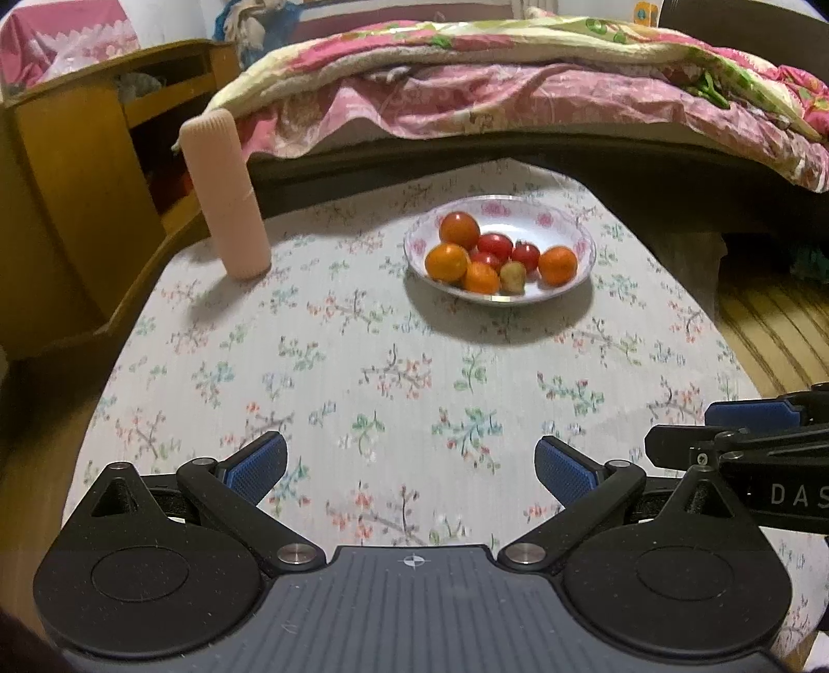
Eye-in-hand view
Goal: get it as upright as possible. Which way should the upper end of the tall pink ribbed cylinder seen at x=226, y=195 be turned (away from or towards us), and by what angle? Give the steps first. Ends: upper x=201, y=114; lower x=256, y=275
Axis, lower to upper (right, down, forward): x=-0.08, y=-0.70, z=-0.71
Up: x=-0.10, y=-0.69, z=-0.72
Result: 0 degrees
